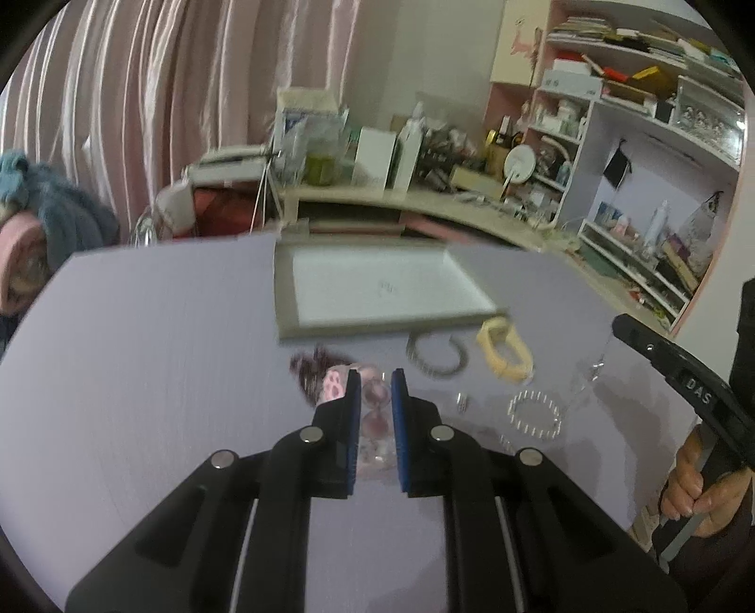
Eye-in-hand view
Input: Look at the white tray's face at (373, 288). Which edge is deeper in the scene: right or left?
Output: Right.
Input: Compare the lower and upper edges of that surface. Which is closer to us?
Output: Lower.
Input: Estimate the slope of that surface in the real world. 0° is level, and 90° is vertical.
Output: 2 degrees.
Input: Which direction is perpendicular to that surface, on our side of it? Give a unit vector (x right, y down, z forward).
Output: [0.19, -0.76, -0.62]
